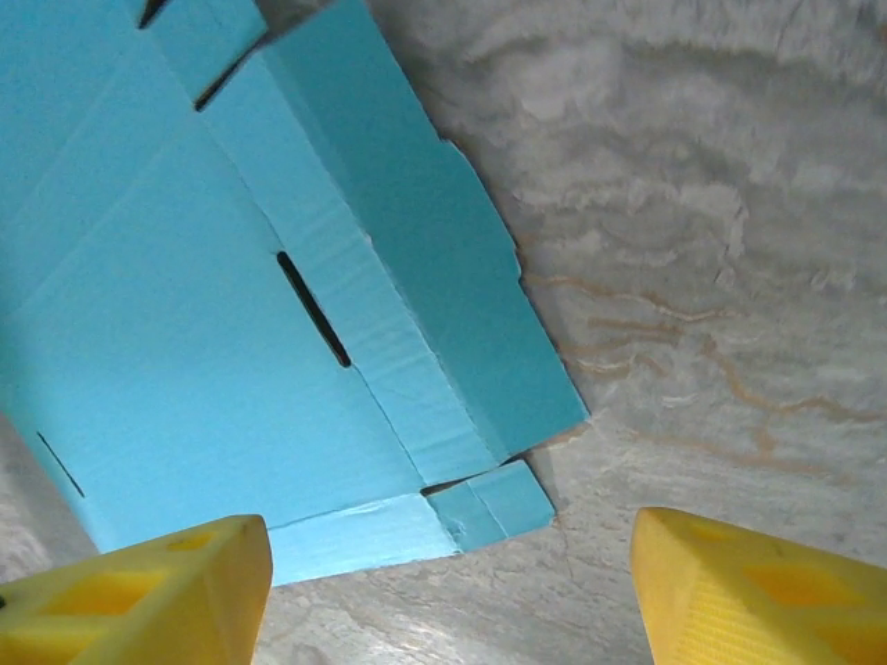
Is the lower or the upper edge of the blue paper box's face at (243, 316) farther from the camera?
Lower
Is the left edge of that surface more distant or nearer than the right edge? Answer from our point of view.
More distant
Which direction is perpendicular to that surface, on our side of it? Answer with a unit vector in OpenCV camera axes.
x=-0.42, y=0.36, z=-0.84
